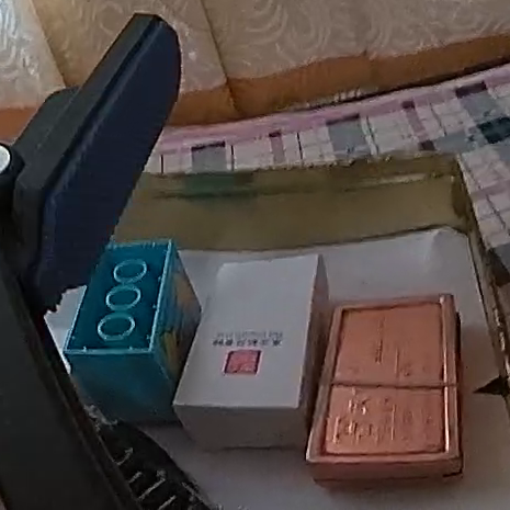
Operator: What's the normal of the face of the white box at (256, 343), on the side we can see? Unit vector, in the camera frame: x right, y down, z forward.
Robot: [-0.25, -0.75, -0.61]
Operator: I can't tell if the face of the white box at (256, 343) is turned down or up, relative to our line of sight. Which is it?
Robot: Up.
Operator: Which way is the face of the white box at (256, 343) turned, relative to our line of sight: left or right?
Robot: Left.
